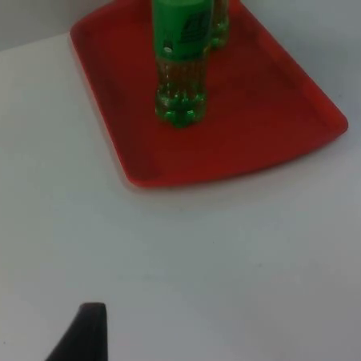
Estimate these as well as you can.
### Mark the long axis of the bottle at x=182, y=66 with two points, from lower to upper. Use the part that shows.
x=180, y=127 and x=185, y=0

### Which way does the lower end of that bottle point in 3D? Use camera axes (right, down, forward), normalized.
(-0.02, 0.57, 0.82)

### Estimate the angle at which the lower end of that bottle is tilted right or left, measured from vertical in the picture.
Left by 2 deg.

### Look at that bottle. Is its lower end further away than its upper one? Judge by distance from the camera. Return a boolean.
True

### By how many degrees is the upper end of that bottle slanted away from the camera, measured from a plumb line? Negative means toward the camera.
-7

